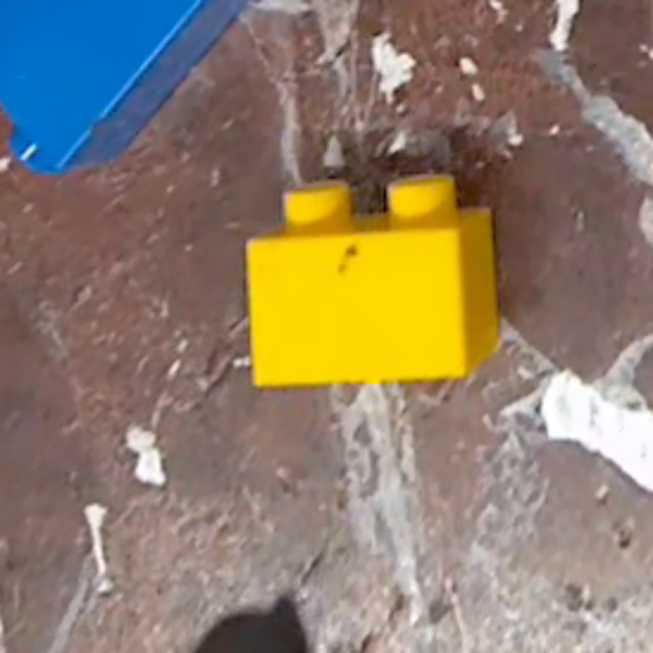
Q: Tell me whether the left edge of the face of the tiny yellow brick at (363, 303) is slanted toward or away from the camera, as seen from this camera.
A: Away
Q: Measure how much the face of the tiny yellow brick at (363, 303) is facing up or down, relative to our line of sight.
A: Down by 13°
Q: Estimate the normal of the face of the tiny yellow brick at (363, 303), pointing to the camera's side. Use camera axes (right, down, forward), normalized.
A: [-0.40, 0.22, -0.89]
